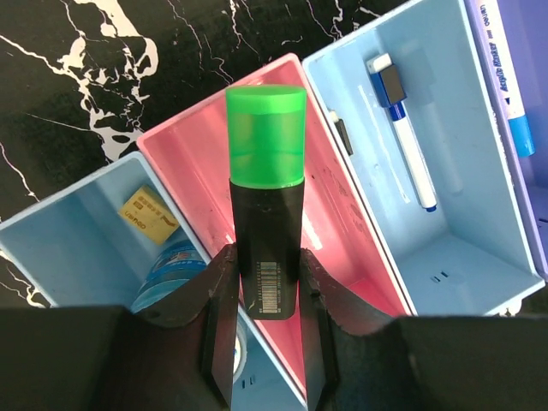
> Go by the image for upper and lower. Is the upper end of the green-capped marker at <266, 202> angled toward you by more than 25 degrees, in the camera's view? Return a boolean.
true
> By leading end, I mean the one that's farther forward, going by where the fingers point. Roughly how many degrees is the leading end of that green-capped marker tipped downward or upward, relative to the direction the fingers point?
72 degrees up
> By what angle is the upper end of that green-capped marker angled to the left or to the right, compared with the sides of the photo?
0 degrees
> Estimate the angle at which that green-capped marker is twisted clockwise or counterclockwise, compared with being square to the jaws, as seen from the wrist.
0 degrees
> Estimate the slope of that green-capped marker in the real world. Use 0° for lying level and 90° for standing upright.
16 degrees
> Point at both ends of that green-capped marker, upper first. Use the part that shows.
<266, 85> and <267, 319>
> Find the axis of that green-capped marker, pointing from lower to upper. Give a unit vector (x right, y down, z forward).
x=0.00, y=-0.86, z=-0.52
